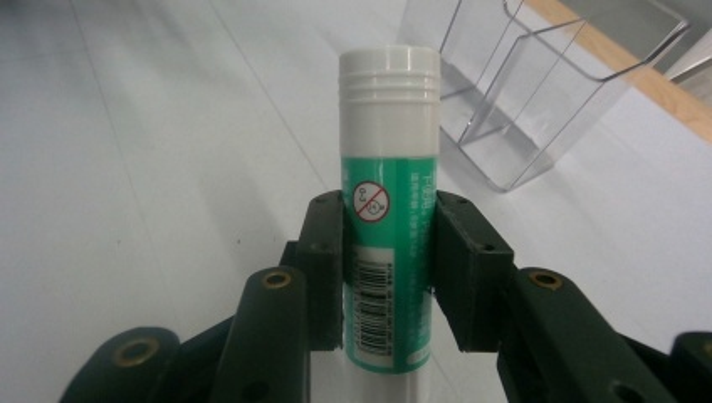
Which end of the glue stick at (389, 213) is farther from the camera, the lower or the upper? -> Lower.
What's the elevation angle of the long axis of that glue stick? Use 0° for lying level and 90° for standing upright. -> 41°.
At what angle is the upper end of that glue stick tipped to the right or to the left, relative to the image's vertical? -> Right by 2°.
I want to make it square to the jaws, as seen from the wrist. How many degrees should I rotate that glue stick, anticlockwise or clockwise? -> Turn it anticlockwise by 1°.
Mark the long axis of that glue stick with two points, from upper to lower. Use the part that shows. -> (394, 46) and (384, 385)
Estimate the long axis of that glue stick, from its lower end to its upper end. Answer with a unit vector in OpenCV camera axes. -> (0.02, -0.99, -0.14)
